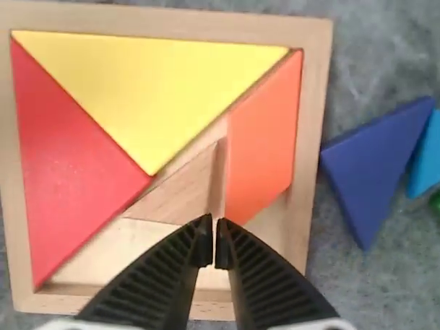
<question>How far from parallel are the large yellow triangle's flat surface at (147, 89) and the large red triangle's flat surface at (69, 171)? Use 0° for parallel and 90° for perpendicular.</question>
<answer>1 deg.</answer>
